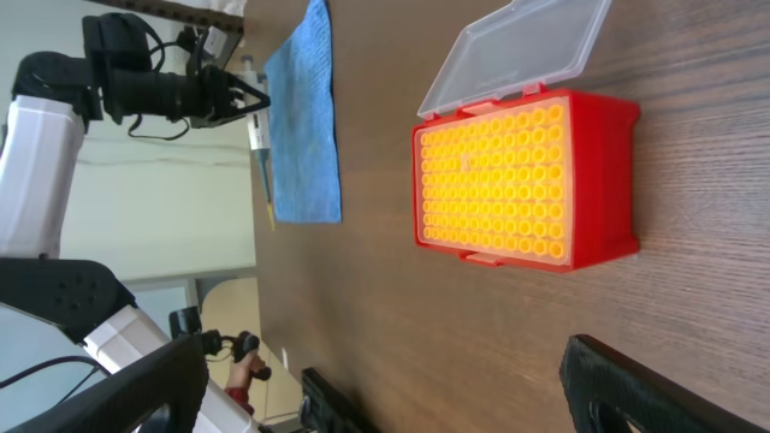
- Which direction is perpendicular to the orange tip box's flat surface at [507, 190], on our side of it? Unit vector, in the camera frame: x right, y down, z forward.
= (-0.86, 0.05, -0.52)
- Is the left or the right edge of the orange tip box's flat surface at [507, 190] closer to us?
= right
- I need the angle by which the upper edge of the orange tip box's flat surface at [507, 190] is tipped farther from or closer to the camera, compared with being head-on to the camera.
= 1° closer
